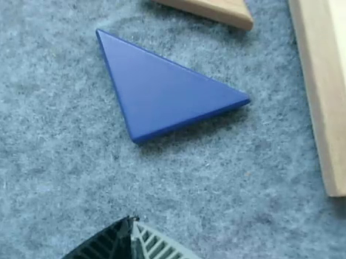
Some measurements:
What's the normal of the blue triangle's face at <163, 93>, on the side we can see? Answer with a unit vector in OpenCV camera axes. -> [-0.06, -0.18, -0.98]
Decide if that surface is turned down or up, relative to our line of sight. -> Up.
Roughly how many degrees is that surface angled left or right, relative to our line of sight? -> 5 degrees left.
